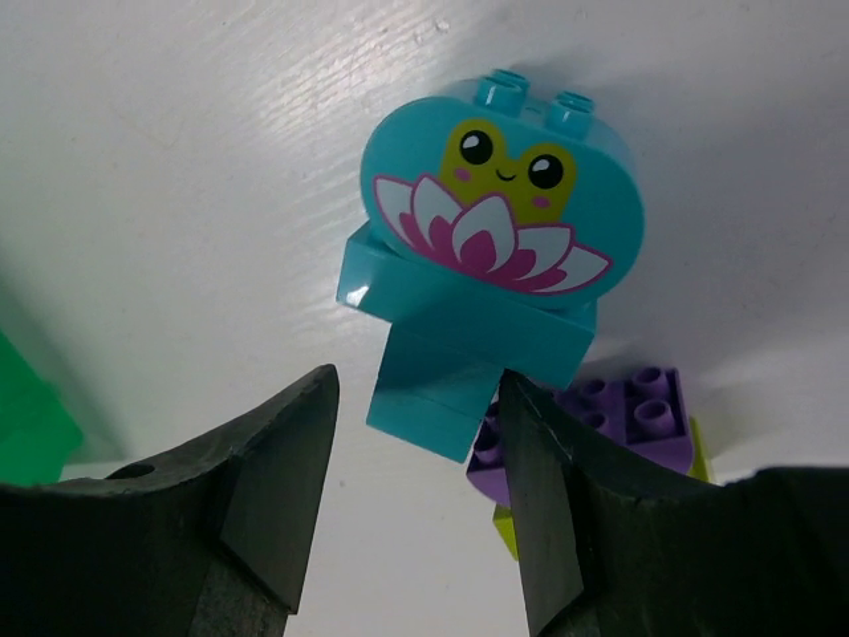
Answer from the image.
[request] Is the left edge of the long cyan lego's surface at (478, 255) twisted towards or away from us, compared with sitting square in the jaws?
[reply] Away from us
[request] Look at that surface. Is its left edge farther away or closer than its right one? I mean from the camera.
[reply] Farther away
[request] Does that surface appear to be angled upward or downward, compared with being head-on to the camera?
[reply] Downward
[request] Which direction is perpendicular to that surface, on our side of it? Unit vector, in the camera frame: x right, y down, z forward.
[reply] x=-0.27, y=0.53, z=-0.80
